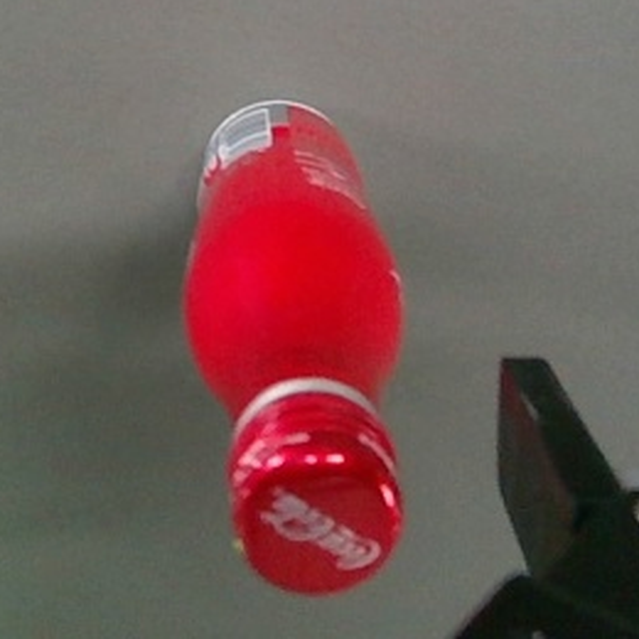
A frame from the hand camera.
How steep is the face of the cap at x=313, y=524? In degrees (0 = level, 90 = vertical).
5°.
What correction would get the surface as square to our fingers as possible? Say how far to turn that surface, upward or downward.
Turn it 7° up.
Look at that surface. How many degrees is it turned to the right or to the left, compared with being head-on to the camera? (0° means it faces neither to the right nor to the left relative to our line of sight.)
7° right.
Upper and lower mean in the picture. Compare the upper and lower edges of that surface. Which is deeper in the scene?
Lower.
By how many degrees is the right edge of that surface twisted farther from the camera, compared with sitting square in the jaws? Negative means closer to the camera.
3
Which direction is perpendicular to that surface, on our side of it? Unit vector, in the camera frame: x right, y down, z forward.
[0.10, 0.49, -0.86]
